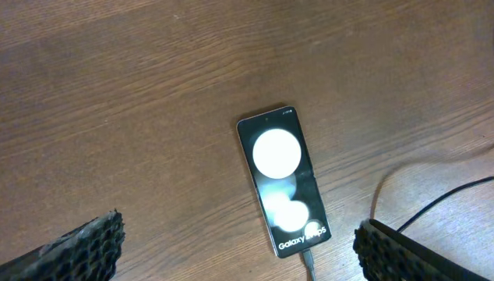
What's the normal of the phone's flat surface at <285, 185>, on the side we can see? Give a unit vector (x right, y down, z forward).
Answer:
[0.16, 0.02, -0.99]
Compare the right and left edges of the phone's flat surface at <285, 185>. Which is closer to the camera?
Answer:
Left.
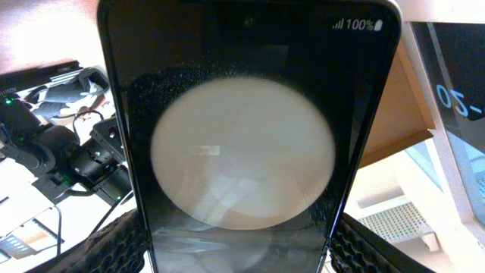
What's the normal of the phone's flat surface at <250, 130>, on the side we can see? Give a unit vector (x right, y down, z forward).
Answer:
[-0.01, 0.43, -0.90]
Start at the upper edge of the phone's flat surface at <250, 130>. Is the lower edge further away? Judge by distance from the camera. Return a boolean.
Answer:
True
